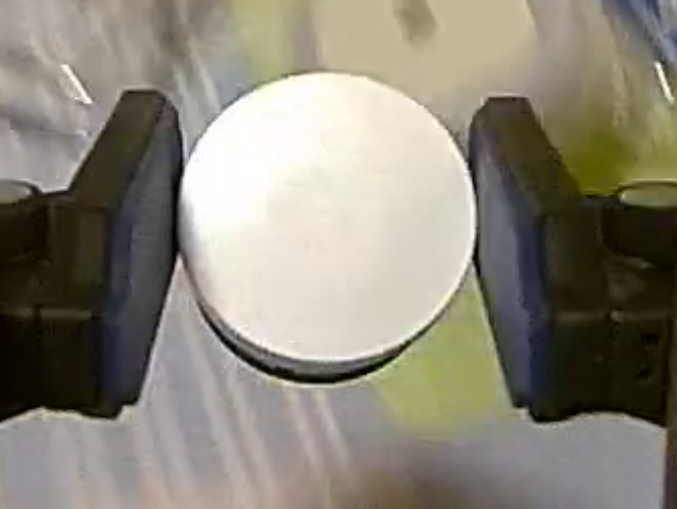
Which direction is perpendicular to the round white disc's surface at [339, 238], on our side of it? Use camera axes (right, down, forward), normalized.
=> (0.04, -0.37, -0.93)
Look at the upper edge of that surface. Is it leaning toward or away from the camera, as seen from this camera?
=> away from the camera
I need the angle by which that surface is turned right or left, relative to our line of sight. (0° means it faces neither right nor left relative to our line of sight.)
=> right by 3°
